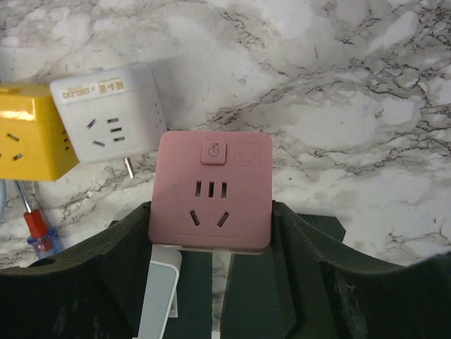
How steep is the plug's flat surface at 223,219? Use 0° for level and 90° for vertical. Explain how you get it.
Normal (right, down, forward): [-0.06, -0.27, -0.96]
Up: [0.02, 0.38, -0.93]
Result: 38 deg

